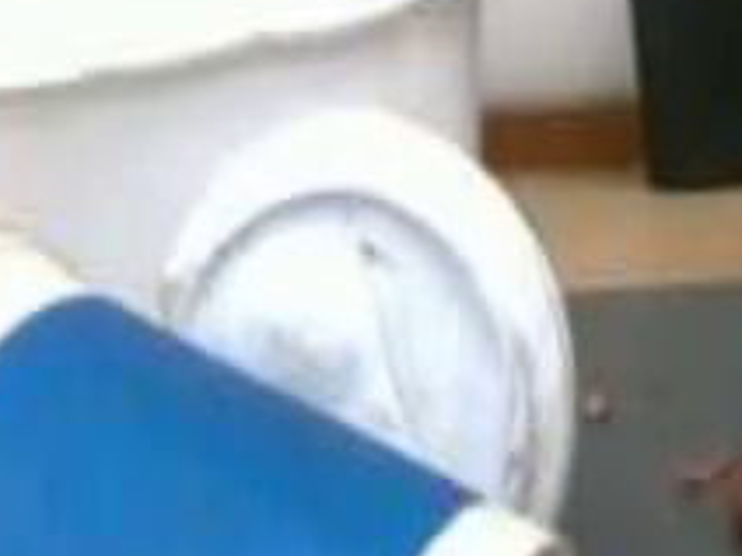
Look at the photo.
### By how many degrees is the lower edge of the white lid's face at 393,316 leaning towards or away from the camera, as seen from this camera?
2 deg towards the camera

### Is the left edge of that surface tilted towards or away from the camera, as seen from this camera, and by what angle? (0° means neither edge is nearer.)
7 deg away from the camera

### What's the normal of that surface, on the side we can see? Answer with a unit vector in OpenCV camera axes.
(-0.13, -0.05, -0.99)

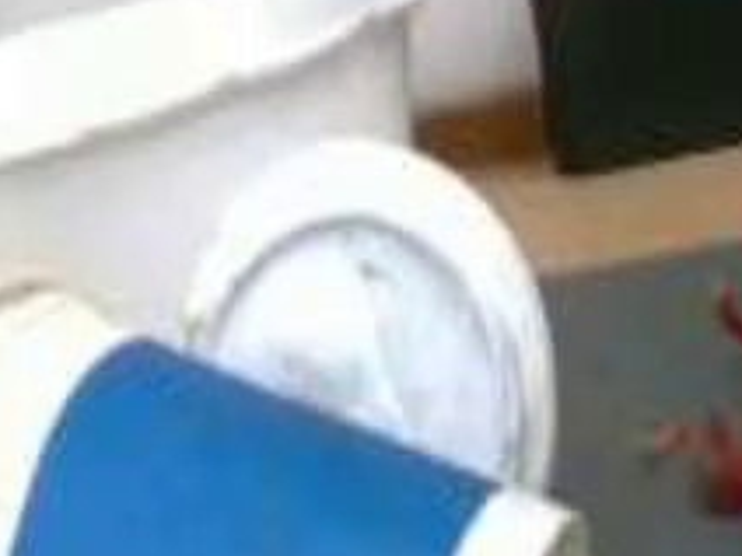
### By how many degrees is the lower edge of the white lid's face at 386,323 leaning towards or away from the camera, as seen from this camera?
1 deg away from the camera

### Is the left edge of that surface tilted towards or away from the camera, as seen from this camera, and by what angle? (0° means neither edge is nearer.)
4 deg away from the camera

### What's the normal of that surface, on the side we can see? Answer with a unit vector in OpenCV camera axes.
(-0.08, -0.01, -1.00)

